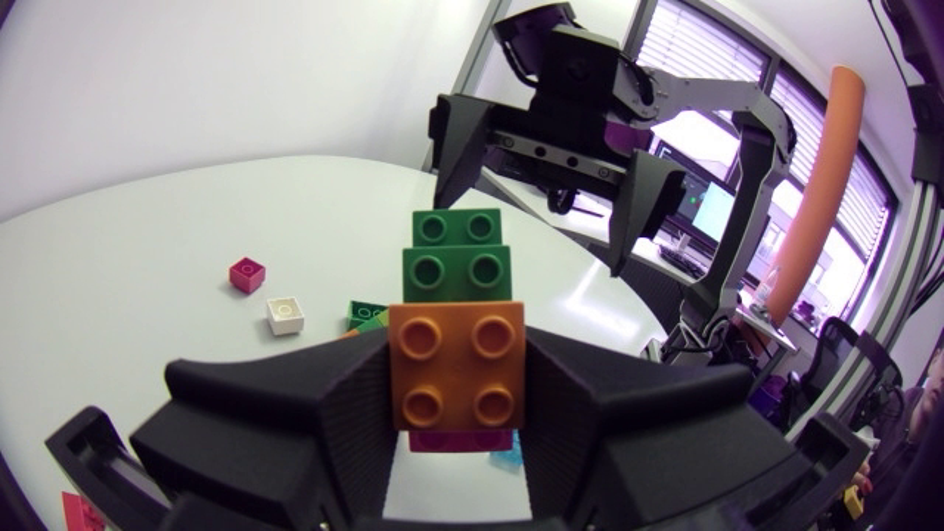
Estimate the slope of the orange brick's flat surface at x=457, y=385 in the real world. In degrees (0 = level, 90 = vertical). 65°
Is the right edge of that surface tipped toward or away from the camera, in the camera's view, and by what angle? 5° toward
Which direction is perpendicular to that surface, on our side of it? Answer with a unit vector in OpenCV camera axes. x=-0.04, y=0.00, z=-1.00
